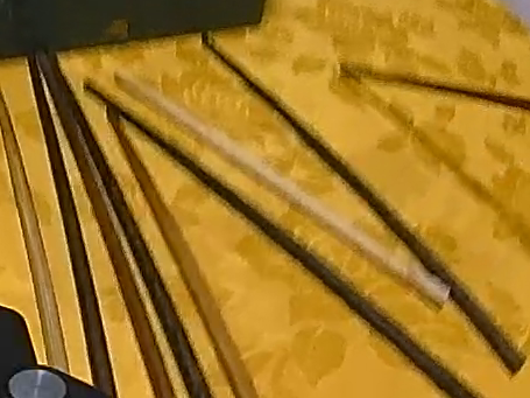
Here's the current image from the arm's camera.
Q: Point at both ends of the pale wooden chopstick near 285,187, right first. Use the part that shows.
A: 444,304 and 117,75
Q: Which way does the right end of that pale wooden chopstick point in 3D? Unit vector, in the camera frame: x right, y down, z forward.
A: (0.80, 0.55, -0.26)
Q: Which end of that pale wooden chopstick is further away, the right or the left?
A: the left end
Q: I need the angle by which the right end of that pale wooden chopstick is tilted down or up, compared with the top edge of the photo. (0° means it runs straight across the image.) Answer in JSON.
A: {"direction": "down", "degrees": 35}
